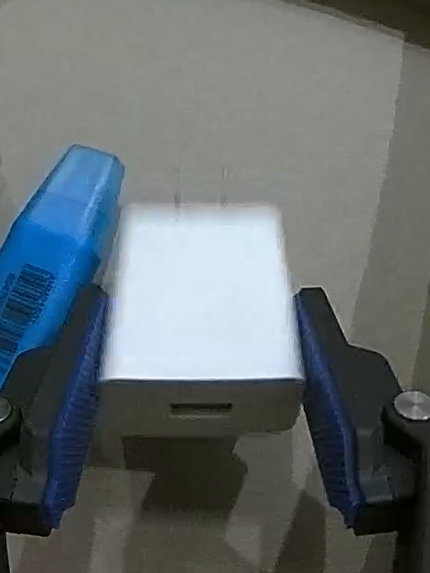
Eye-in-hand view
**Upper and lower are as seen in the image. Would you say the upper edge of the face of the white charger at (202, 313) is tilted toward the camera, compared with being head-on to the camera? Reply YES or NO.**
NO

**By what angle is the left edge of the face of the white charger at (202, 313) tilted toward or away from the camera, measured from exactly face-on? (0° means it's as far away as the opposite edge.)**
3 degrees toward

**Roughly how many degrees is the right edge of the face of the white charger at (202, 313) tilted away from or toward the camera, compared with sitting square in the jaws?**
2 degrees away

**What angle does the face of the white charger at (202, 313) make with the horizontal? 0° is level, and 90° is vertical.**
15 degrees

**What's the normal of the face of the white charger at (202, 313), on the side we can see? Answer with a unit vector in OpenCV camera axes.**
x=0.06, y=-0.65, z=-0.76

